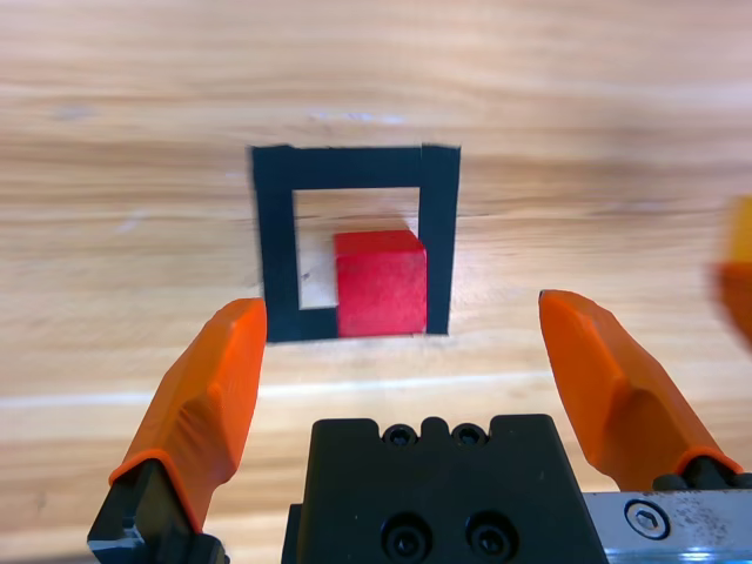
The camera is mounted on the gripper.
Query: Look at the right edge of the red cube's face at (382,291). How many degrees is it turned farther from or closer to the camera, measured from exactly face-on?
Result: 7 degrees farther from the camera
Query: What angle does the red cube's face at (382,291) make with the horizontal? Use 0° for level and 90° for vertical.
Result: 1 degree
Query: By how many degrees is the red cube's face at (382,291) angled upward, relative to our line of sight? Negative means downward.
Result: -21
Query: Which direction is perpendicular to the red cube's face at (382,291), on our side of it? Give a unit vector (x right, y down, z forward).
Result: [0.10, 0.33, -0.94]
